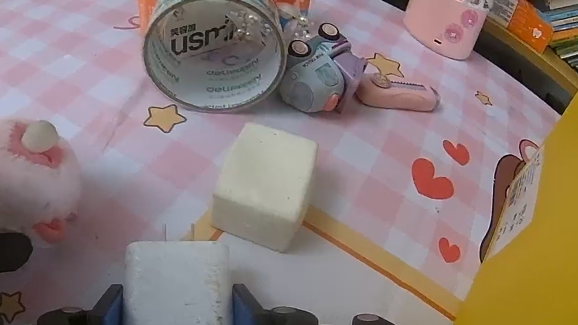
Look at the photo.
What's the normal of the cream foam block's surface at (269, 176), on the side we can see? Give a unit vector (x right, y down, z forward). (0.19, -0.63, -0.75)
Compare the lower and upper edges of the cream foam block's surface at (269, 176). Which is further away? The upper edge.
